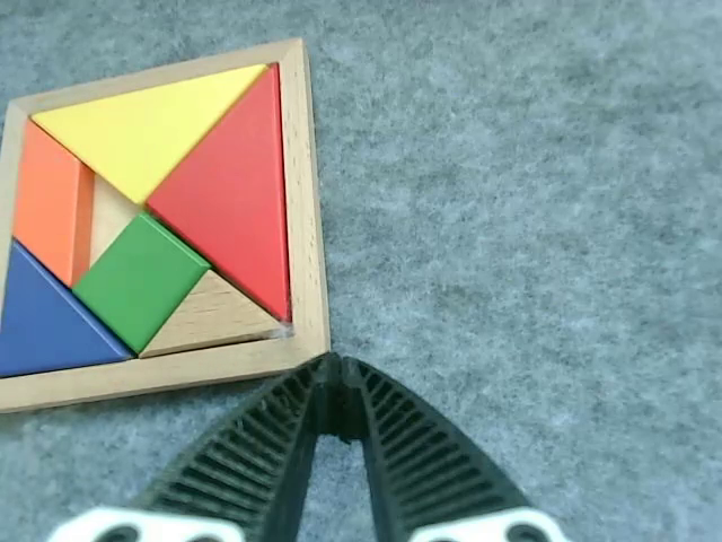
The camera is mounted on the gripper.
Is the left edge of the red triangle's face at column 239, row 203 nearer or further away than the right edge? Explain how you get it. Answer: Normal (right, down, forward): [-0.18, -0.30, -0.94]
Result: Further away
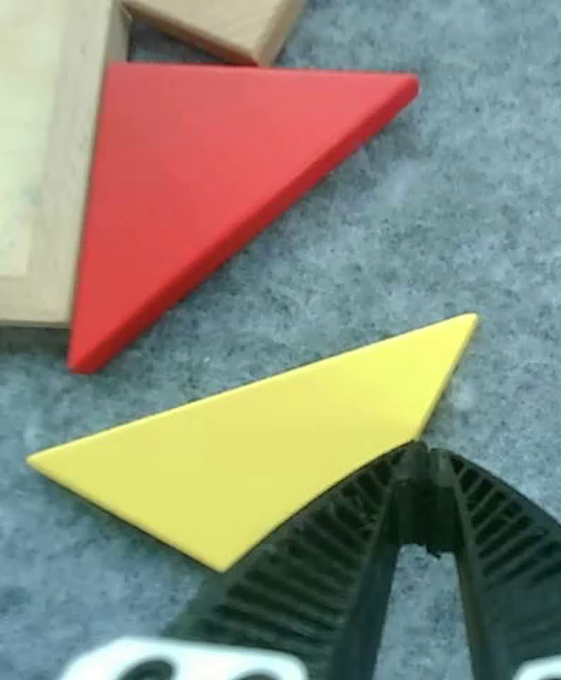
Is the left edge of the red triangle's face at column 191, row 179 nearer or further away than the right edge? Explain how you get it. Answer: Normal (right, down, forward): [-0.29, -0.13, -0.95]
Result: Further away
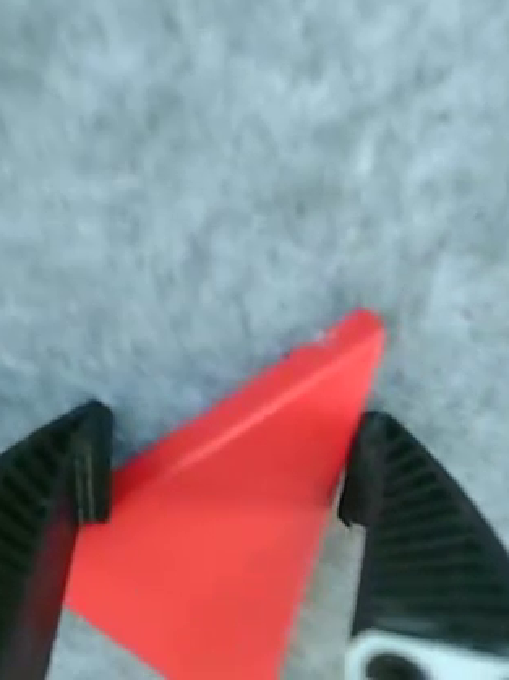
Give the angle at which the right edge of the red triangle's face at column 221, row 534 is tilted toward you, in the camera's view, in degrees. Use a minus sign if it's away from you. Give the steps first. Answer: Normal (right, down, forward): [0.19, 0.53, -0.83]
Result: -12
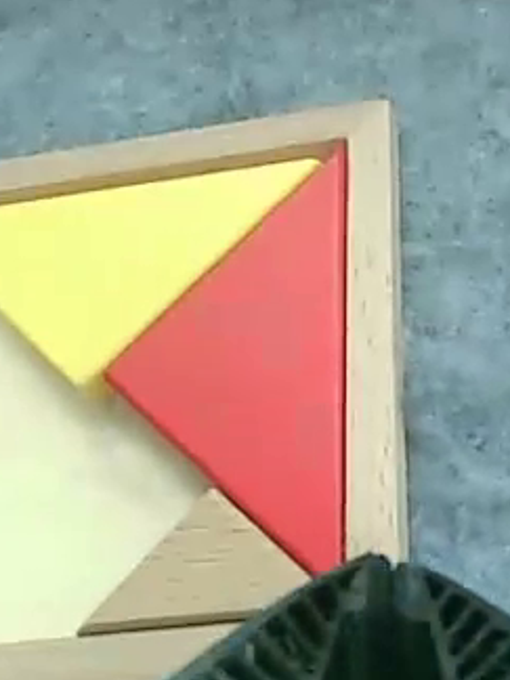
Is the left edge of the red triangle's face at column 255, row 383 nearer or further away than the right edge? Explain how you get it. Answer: Normal (right, down, forward): [-0.35, -0.46, -0.82]
Result: Further away
